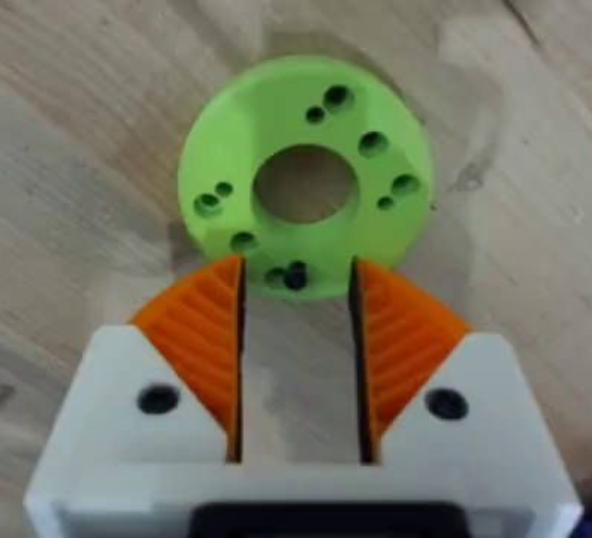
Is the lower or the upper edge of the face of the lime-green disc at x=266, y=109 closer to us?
upper

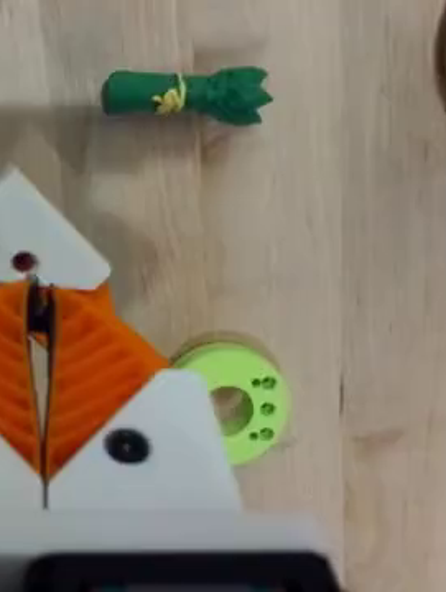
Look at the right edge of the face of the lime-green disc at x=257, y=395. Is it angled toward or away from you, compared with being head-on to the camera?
away

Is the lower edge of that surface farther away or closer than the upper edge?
farther away

